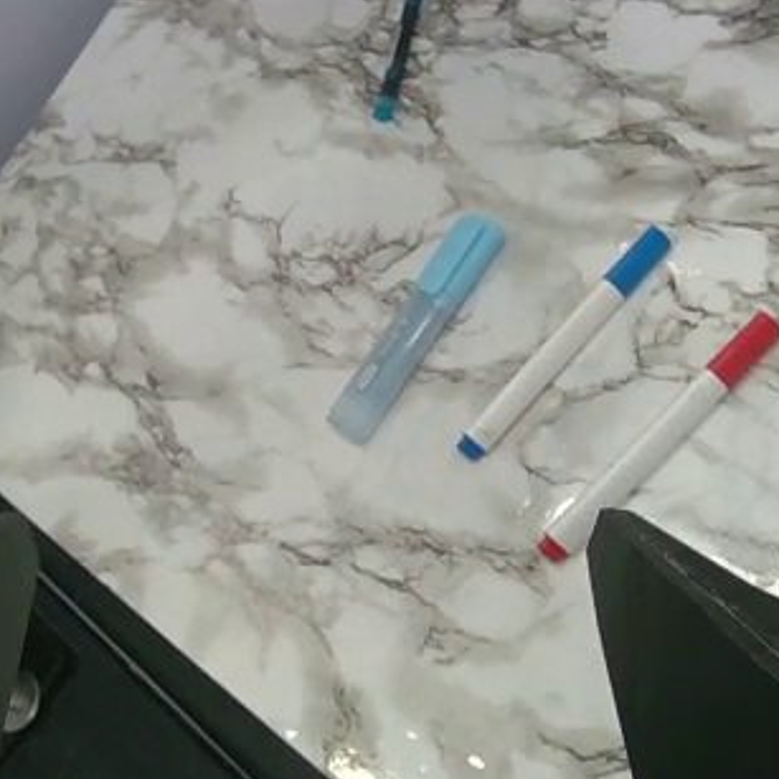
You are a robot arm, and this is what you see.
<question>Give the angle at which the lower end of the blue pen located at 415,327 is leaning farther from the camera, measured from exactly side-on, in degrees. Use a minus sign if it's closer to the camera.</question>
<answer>-6</answer>
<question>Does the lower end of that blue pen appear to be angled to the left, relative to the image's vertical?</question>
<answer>Yes.</answer>
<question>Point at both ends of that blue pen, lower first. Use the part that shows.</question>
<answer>344,434 and 489,218</answer>
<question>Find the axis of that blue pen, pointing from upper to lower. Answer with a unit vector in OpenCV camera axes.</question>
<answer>[-0.55, 0.83, -0.05]</answer>
